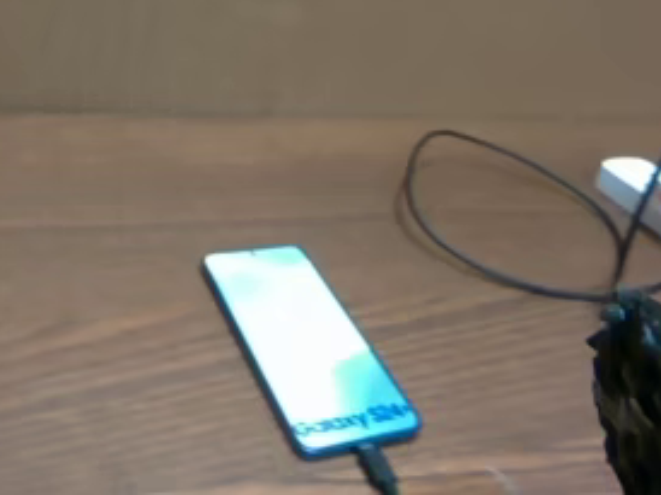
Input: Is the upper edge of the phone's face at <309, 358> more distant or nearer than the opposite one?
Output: More distant.
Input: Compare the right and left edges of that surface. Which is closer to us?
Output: Left.
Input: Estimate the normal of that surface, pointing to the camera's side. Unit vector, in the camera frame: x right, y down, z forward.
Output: (0.23, -0.78, -0.59)
